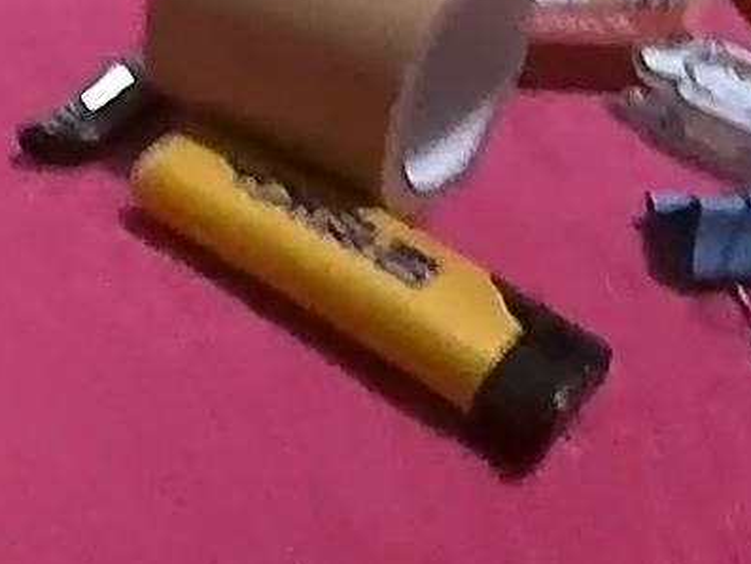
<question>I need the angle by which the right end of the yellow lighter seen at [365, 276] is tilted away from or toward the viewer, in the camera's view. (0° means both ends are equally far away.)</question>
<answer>toward by 22 degrees</answer>
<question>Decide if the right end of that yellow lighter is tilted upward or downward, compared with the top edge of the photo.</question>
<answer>down</answer>
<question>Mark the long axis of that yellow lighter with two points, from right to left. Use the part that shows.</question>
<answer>[579, 414] and [144, 148]</answer>
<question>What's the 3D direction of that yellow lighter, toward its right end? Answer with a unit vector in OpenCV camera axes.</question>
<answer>(0.81, 0.48, -0.34)</answer>
